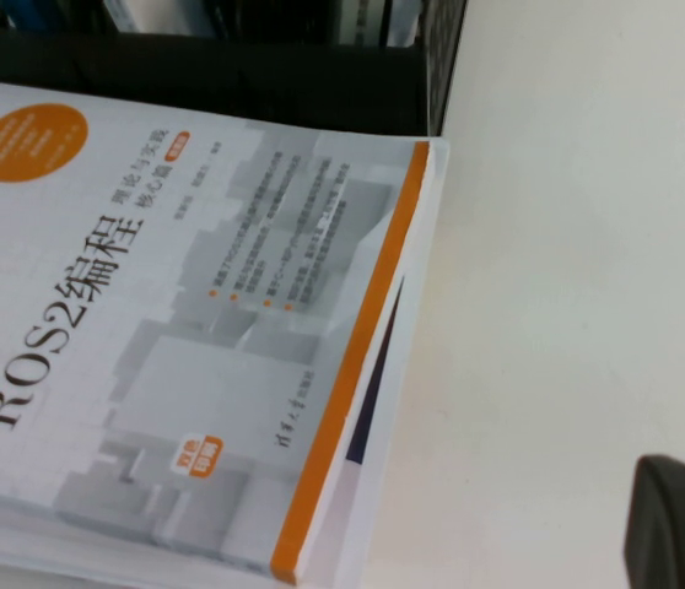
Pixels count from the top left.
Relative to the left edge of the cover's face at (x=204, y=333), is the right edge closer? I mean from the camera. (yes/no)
yes
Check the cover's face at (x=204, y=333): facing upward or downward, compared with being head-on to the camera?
up
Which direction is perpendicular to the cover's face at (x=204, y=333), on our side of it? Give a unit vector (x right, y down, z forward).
x=-0.08, y=-0.60, z=-0.80
